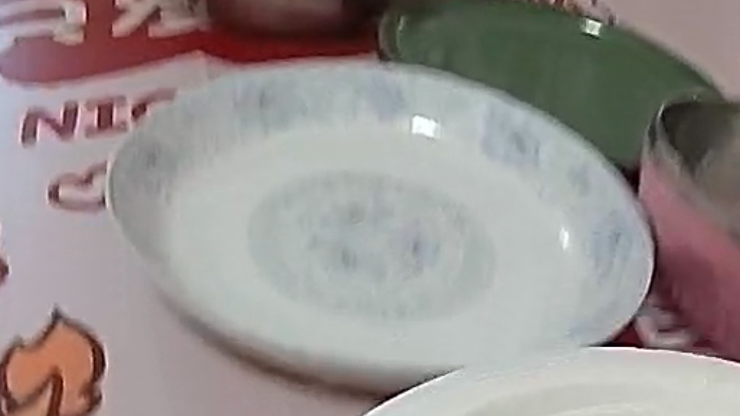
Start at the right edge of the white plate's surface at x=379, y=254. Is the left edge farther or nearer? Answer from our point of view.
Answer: Nearer.
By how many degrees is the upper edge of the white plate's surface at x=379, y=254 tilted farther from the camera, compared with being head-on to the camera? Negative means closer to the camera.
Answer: 49
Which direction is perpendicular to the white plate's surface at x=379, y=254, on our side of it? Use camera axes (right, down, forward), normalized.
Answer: (0.13, -0.78, -0.61)
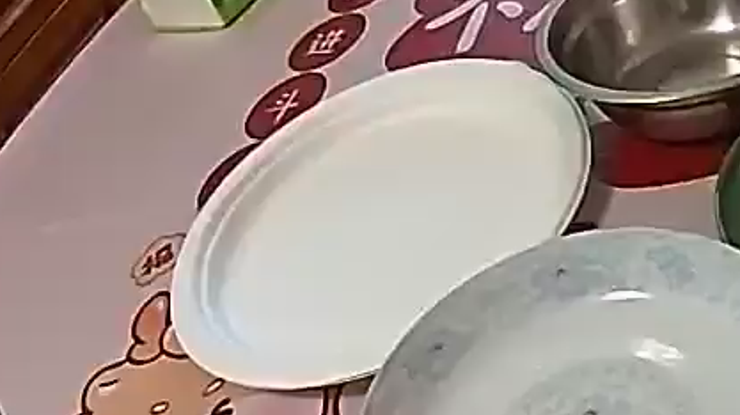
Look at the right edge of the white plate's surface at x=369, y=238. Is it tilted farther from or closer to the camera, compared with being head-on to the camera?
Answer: Closer to the camera.
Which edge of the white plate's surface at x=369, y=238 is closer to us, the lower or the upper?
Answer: The lower edge.
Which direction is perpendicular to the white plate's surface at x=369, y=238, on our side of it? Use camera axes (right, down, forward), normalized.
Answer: (-0.41, -0.72, -0.57)
